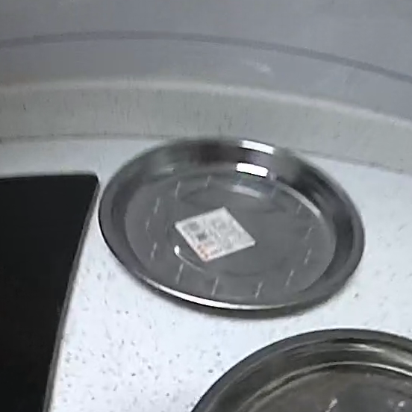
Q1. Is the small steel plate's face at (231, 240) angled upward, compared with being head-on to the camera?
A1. Yes

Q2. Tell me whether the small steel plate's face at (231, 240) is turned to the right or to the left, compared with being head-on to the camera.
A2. Right

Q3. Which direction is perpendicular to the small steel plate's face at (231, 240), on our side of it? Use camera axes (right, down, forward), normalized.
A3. [0.11, -0.77, -0.62]

